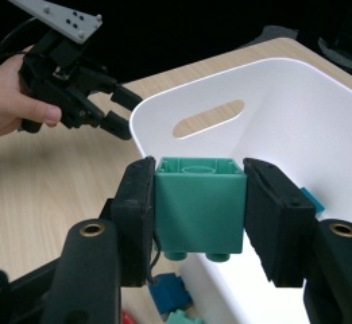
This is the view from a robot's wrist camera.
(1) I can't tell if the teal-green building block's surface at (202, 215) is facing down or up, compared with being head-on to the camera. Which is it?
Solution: down
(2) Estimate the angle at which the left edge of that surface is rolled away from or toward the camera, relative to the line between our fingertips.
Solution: 3 deg away from the camera
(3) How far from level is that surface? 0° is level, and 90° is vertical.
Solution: 53 deg
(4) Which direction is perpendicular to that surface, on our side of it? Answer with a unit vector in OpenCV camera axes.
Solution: (-0.04, 0.22, -0.98)
